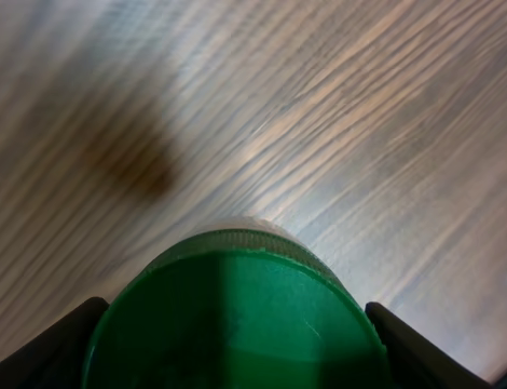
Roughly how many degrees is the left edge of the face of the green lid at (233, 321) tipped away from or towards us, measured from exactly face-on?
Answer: 0°
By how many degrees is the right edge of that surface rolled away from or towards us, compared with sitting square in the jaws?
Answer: 0°
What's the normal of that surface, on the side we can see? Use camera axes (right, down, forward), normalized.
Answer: x=0.06, y=0.04, z=-1.00
